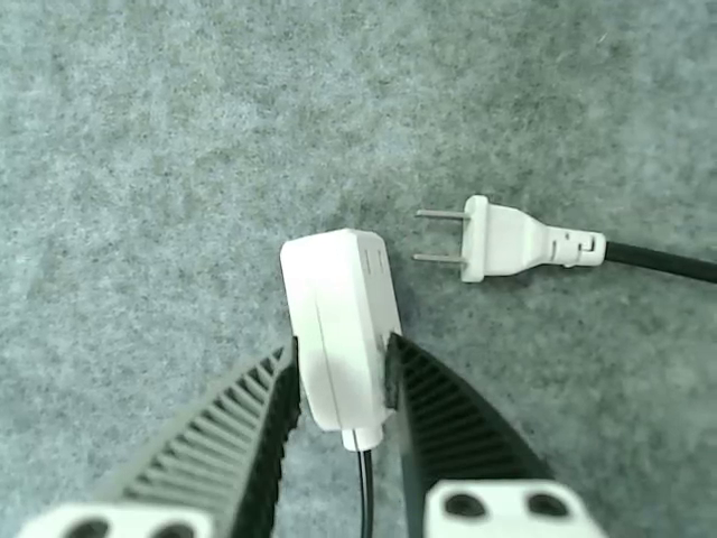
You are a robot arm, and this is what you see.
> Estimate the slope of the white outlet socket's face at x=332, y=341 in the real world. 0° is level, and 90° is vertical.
12°
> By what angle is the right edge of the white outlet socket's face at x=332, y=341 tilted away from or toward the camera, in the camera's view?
toward by 16°
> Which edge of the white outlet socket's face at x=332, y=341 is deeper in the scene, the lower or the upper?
lower
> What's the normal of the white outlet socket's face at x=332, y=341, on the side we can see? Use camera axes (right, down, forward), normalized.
[-0.23, 0.07, -0.97]
